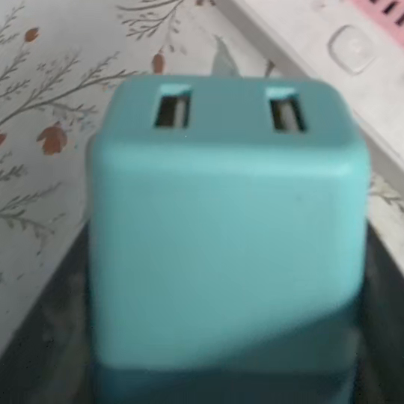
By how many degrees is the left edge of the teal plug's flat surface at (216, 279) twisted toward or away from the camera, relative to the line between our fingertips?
1° toward the camera.
